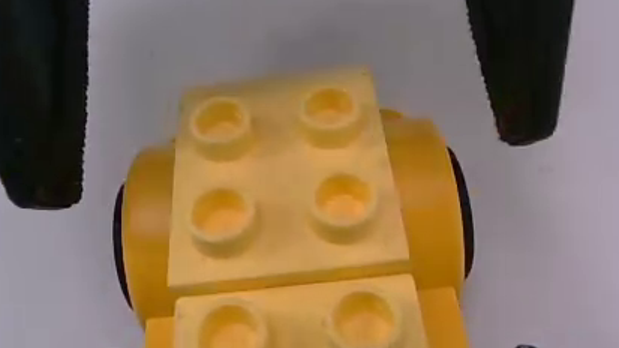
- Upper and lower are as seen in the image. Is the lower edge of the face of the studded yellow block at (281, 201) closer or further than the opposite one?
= Closer.
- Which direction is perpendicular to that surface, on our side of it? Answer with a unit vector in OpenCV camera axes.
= [-0.06, -0.54, -0.84]
